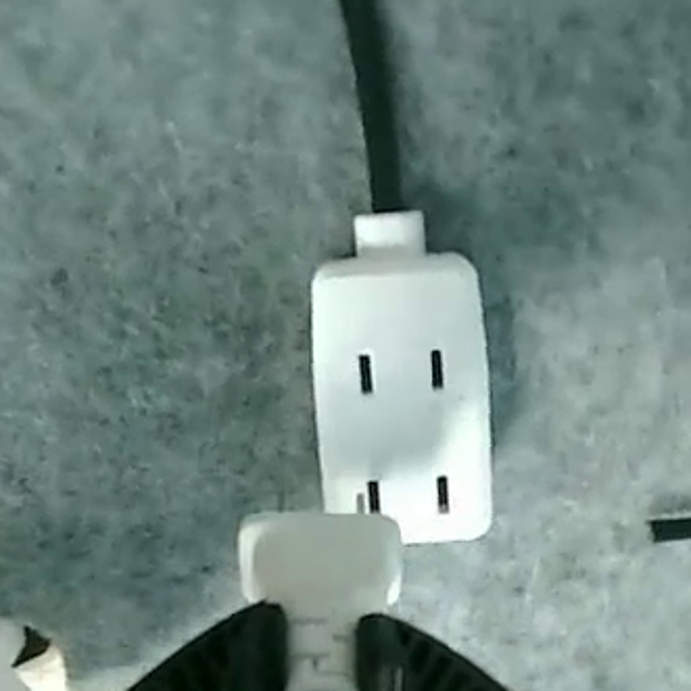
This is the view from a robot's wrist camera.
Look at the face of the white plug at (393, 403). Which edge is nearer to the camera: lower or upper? Upper.
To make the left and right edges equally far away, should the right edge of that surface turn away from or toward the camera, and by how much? Turn it 5° toward the camera.
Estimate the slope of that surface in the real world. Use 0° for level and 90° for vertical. 4°.
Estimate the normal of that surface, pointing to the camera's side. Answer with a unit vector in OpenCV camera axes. [0.03, 0.21, -0.98]
